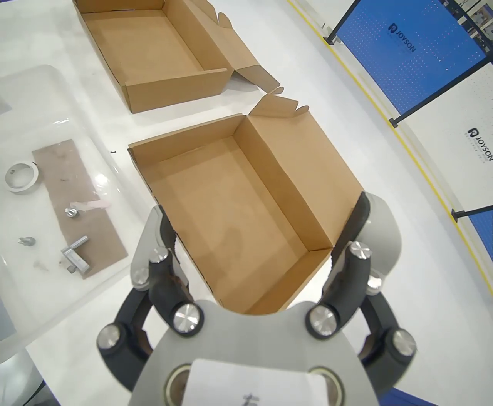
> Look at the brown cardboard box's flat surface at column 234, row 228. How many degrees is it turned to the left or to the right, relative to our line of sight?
To the right by 20 degrees
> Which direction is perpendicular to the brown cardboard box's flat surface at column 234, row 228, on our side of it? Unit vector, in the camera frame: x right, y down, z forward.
[0.39, -0.29, -0.87]
